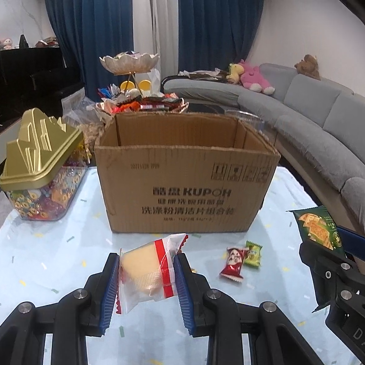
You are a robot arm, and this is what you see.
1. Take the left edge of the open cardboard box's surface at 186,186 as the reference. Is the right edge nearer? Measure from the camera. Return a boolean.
False
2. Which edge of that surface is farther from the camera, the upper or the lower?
Lower.
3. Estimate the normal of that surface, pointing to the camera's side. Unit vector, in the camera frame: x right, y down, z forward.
[0.10, 0.61, -0.79]
